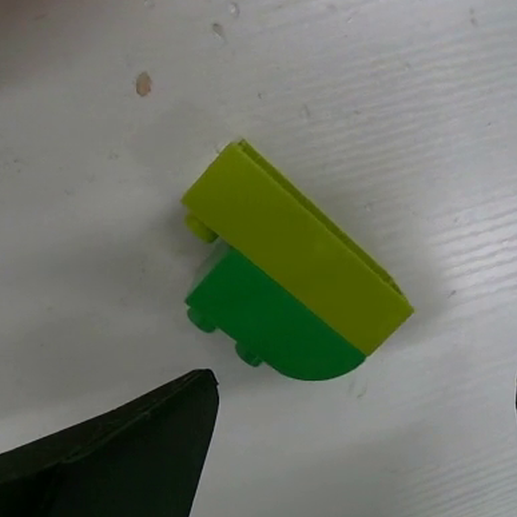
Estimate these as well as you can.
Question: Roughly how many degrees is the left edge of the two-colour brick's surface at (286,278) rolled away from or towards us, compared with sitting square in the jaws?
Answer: 11 degrees towards us.

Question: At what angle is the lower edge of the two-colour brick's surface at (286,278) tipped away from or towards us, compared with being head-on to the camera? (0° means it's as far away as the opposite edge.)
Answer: 17 degrees away from us.

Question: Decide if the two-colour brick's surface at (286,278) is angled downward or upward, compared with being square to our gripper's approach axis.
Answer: Upward.

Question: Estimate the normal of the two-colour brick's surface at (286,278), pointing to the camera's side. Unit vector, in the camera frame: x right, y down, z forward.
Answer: [-0.03, 0.26, -0.97]

